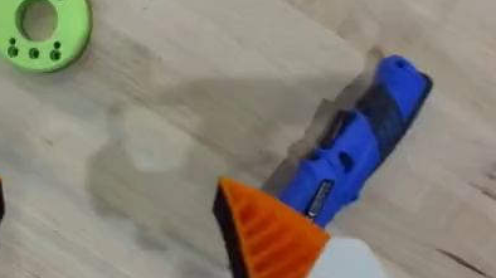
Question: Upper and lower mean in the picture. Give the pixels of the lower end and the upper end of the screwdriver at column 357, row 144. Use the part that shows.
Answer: column 300, row 213 and column 421, row 66

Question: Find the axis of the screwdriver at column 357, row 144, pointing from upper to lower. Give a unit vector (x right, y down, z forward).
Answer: [-0.59, 0.80, -0.07]

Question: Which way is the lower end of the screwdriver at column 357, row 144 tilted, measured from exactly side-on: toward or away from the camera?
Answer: toward the camera

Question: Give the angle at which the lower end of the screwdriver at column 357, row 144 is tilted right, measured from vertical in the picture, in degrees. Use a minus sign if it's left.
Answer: -40

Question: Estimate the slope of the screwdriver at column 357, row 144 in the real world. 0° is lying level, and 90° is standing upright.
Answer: 3 degrees

